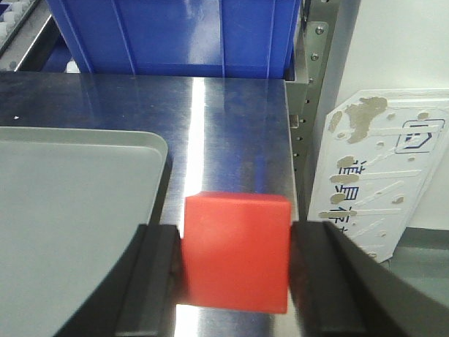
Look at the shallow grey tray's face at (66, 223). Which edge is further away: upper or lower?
Upper.
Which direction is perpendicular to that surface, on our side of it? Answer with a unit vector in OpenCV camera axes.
[-0.01, -0.70, -0.72]
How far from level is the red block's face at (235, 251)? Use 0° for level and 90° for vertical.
53 degrees.
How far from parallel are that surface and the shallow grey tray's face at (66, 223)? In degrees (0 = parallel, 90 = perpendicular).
51 degrees.
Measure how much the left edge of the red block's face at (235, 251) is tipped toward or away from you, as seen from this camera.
Away by 4 degrees.
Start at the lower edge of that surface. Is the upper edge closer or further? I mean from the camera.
Closer.
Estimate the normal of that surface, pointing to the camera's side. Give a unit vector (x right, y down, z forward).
[-0.09, 0.11, -0.99]
